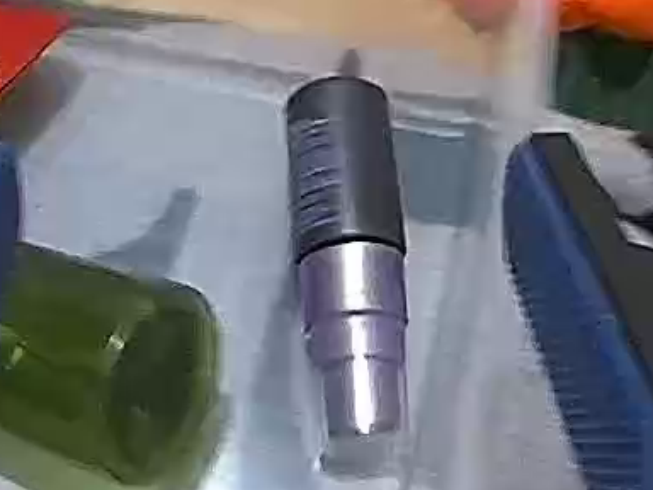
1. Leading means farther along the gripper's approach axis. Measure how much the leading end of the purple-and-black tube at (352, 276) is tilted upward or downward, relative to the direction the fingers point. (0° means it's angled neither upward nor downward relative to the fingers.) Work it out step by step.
Ends: upper (333, 76); lower (369, 475)
Axis, lower to upper (right, down, forward): (-0.08, -0.97, 0.24)
Fingers: (-0.07, -0.55, 0.83)
Result: 42 degrees up
